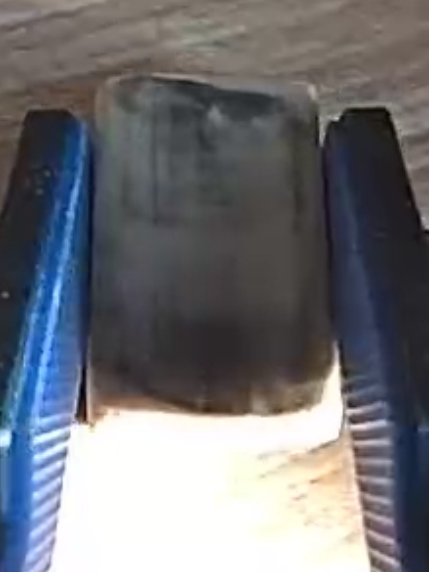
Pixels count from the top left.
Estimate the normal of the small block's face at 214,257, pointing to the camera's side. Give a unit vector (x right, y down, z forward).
(0.04, -0.26, -0.97)

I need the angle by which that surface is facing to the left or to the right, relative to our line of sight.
3 deg to the right

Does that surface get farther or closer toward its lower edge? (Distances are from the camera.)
closer

